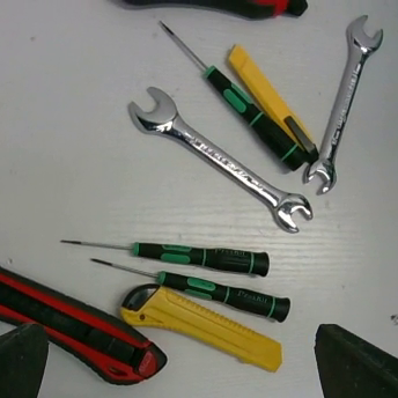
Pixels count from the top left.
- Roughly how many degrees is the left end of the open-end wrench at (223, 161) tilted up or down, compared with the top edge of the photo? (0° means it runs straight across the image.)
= 36° up
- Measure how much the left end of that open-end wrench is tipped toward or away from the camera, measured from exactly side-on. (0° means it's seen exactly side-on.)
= 6° toward
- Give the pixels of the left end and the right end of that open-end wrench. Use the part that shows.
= (134, 98) and (308, 223)
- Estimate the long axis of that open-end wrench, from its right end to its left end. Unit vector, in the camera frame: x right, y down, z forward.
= [-0.82, -0.56, -0.10]
